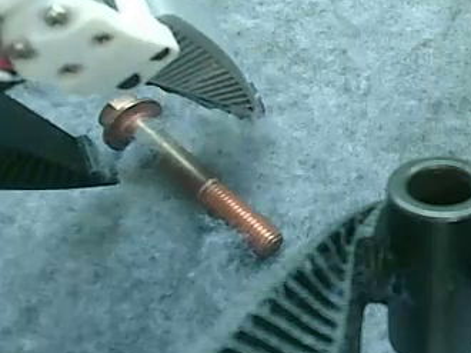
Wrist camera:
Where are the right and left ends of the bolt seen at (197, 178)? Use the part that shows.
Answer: (278, 248) and (109, 102)
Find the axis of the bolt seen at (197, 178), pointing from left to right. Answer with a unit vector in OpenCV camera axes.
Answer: (0.66, 0.60, -0.44)
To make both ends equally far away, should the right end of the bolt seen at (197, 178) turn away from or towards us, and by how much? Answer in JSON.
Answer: {"turn": "away", "degrees": 29}
